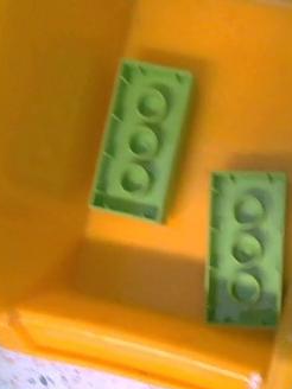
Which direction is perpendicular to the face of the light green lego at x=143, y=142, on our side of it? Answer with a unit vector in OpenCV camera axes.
x=-0.31, y=-0.14, z=-0.94

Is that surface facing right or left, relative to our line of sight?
left

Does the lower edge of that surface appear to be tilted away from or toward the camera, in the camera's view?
toward

